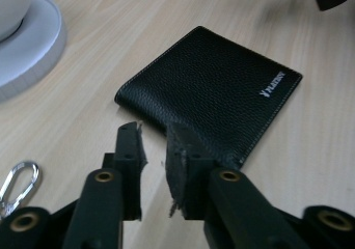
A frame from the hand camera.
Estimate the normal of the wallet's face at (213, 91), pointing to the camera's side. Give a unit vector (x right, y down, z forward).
[0.12, -0.53, -0.84]
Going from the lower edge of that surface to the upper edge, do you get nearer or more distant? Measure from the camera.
More distant.
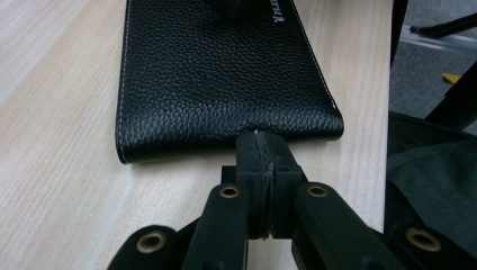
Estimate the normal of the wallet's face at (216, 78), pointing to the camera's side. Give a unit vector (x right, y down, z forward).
[0.04, -0.43, -0.90]
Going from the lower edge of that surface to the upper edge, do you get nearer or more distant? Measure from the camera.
More distant.
